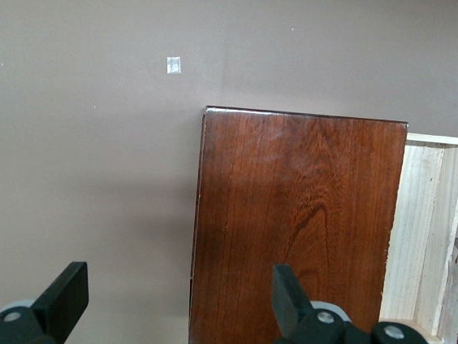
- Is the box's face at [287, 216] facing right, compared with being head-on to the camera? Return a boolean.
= True
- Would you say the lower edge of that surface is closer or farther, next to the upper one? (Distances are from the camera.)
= Farther.
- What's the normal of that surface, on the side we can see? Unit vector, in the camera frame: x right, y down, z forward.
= [0.11, 0.17, -0.98]
